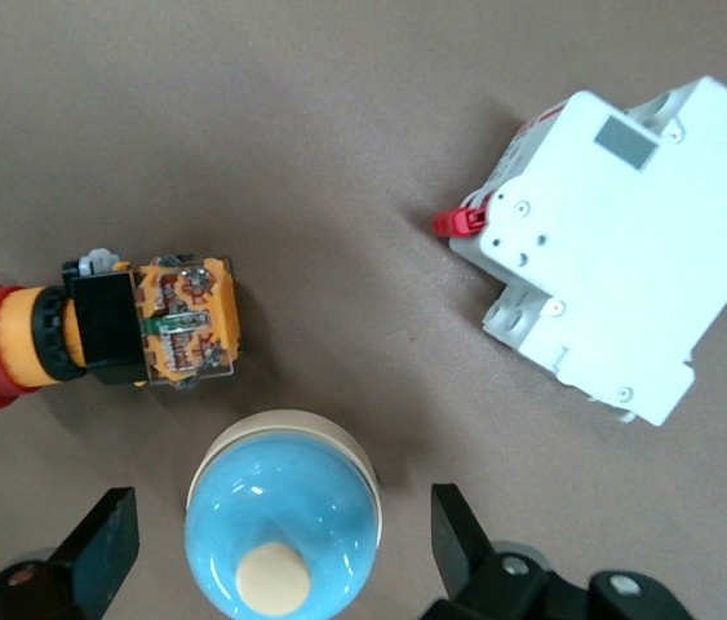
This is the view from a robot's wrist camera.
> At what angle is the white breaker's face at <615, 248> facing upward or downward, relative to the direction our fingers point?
Down by 1 degree
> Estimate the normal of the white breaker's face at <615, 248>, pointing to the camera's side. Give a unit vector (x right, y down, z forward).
[0.05, 0.14, -0.99]
